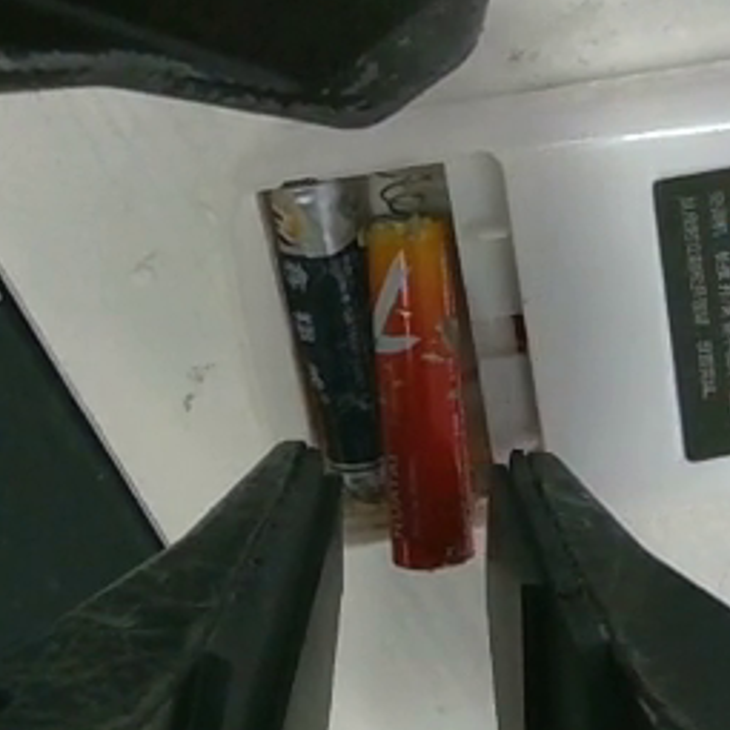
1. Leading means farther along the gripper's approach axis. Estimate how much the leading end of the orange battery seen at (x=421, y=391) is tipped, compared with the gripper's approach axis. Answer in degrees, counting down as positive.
-48
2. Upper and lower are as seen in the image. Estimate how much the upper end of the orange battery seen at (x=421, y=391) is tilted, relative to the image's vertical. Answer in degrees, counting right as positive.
-5
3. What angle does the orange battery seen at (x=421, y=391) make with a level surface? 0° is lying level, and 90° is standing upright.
17°
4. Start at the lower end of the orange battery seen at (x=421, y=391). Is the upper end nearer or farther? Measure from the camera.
Nearer
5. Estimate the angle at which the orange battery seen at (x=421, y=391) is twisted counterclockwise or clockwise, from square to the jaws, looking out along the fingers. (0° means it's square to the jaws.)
7° counterclockwise
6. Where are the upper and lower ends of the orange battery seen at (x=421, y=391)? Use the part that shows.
(x=406, y=216) and (x=436, y=568)
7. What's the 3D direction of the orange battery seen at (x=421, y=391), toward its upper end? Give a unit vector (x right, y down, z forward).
[-0.09, -0.98, -0.17]
